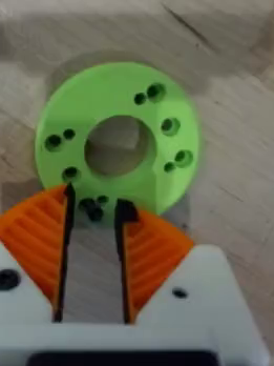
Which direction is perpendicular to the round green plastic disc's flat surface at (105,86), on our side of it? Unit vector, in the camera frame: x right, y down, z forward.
[0.21, 0.32, -0.92]

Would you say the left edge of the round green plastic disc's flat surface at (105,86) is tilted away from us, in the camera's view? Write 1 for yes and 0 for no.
0

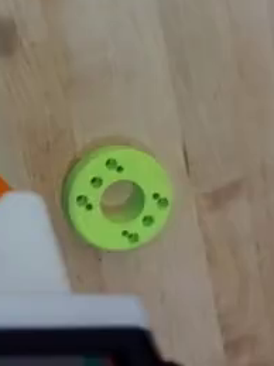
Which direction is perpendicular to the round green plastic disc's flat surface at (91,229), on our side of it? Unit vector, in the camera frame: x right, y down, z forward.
[0.44, 0.26, -0.86]

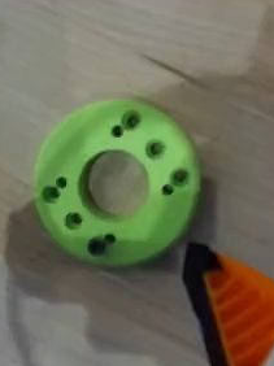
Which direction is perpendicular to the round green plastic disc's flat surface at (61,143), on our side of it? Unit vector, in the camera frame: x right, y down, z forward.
[-0.09, 0.10, -0.99]

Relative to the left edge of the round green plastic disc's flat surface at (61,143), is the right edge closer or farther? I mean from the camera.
Closer

